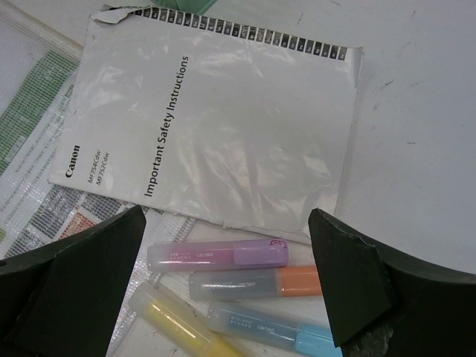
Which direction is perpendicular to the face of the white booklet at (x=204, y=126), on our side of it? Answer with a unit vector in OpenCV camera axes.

[-0.03, -0.11, -0.99]

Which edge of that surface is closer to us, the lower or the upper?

lower

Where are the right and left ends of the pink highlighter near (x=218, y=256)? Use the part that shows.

(x=288, y=253) and (x=147, y=259)

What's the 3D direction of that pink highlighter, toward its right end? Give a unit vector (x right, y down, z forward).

[0.99, -0.08, -0.13]

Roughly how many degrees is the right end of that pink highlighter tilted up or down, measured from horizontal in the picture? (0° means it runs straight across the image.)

up by 2 degrees

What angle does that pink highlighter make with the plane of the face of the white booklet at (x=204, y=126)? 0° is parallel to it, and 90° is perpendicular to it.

6 degrees

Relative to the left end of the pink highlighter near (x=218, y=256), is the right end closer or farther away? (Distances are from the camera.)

closer

